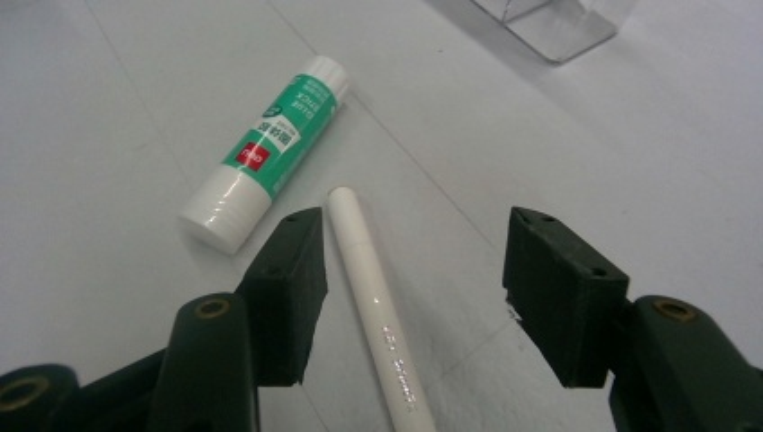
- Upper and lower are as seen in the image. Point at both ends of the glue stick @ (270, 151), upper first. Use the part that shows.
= (338, 64) and (201, 241)
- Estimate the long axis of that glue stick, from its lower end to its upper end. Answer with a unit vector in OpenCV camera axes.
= (0.43, -0.79, 0.44)
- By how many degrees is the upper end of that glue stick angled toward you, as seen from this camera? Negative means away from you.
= -27
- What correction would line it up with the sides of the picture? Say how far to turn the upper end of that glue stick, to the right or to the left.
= turn it 38 degrees left
